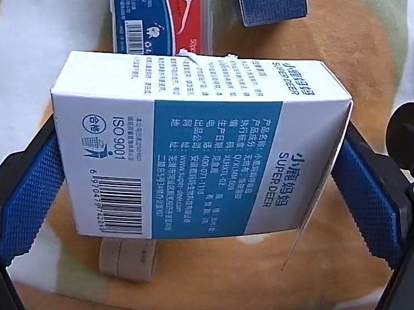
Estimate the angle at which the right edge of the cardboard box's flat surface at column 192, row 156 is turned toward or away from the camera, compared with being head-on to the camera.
away from the camera by 4°
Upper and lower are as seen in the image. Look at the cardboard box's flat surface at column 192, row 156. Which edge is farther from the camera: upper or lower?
the lower edge
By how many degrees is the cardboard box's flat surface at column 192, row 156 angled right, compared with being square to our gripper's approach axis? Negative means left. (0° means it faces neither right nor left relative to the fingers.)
4
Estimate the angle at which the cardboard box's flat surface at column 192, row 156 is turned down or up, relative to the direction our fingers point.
down by 5°
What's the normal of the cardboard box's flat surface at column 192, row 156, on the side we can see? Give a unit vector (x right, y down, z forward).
x=0.10, y=0.64, z=-0.76
